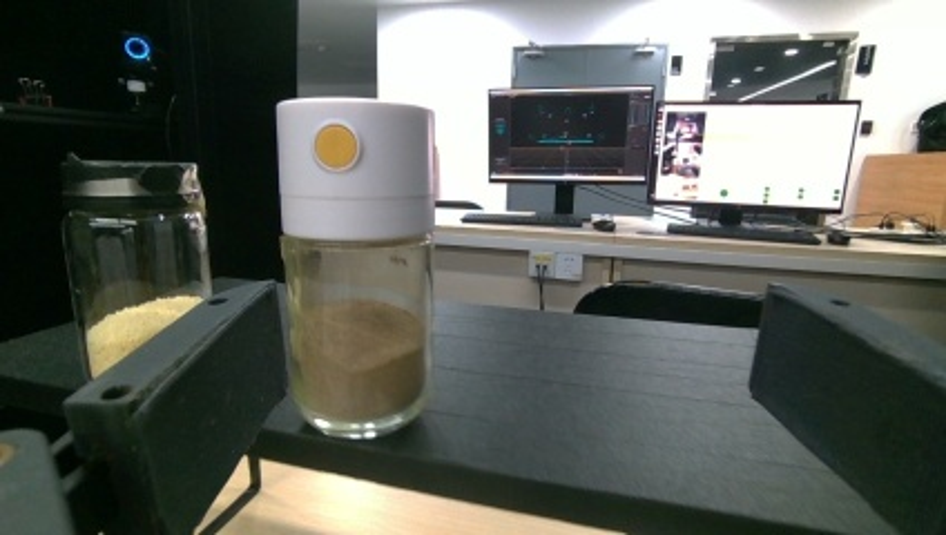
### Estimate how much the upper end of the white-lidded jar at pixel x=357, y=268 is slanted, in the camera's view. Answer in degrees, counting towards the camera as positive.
16

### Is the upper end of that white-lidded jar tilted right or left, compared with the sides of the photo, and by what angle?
2 deg left

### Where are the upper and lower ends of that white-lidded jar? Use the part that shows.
x=351, y=98 and x=364, y=437

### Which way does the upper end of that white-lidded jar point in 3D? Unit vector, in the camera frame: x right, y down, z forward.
x=0.02, y=-0.97, z=-0.25

